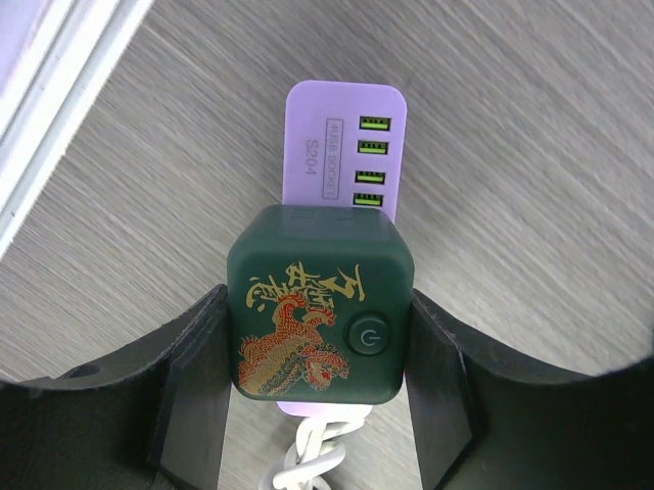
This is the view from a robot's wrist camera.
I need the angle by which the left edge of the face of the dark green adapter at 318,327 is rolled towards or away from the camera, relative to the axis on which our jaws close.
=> 1 degree away
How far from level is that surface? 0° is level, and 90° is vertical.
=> 5 degrees
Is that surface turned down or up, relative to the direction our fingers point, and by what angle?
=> 34 degrees up
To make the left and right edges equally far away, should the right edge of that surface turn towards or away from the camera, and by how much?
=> turn it 1 degree away from the camera
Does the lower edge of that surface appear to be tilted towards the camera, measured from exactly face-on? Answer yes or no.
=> no
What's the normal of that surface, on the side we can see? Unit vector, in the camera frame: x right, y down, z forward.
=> [0.00, 0.28, -0.96]
